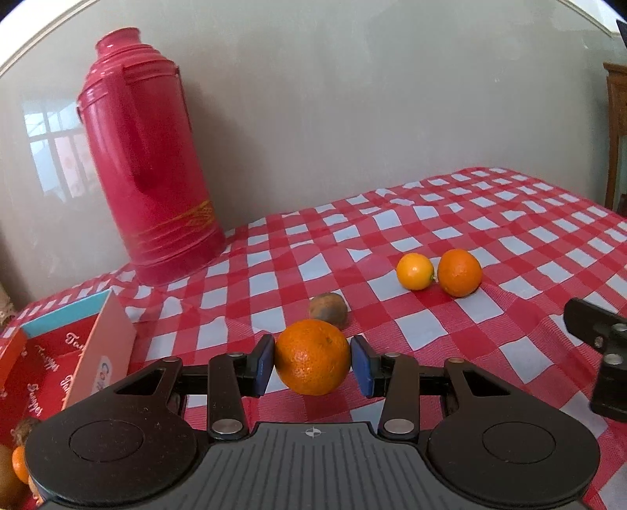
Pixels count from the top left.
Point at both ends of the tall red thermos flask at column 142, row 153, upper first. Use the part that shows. column 120, row 28 and column 184, row 276
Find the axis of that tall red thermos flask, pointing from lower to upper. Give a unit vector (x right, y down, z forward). [-0.15, -0.87, -0.46]
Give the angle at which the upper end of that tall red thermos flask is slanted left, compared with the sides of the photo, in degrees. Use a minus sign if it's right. 14
